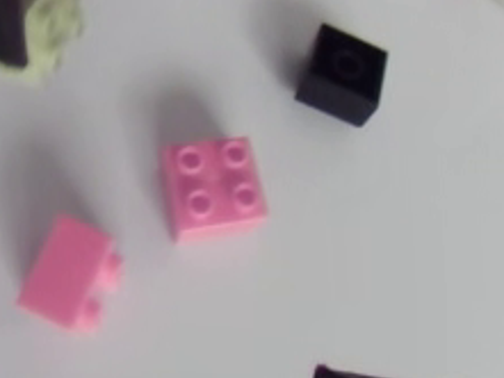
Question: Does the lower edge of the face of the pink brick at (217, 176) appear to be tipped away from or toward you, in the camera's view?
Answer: toward

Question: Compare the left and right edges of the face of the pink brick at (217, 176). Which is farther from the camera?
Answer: right

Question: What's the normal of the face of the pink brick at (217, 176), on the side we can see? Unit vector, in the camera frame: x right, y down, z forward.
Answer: x=0.25, y=-0.31, z=-0.92

